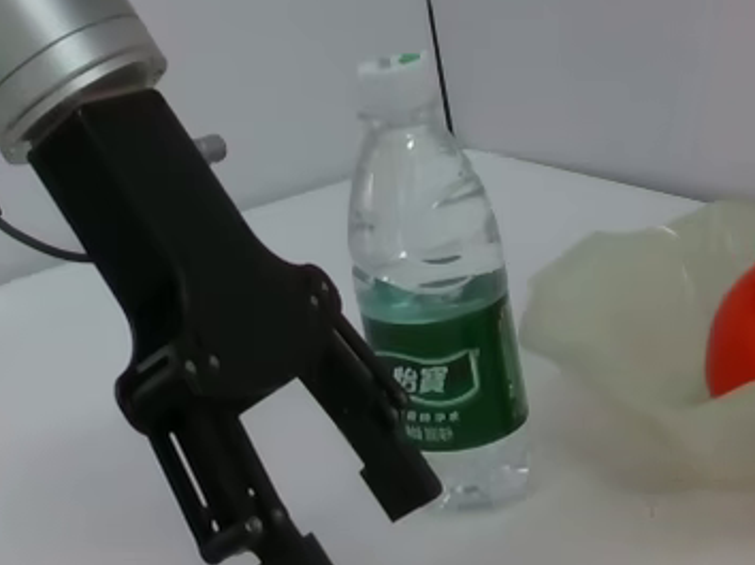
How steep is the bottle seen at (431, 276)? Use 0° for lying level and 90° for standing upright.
81 degrees
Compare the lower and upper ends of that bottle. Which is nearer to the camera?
the upper end
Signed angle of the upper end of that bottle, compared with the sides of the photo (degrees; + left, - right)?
14
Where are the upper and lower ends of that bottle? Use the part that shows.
(380, 59) and (487, 506)
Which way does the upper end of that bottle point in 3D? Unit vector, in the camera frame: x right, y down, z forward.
[-0.22, -0.95, -0.20]
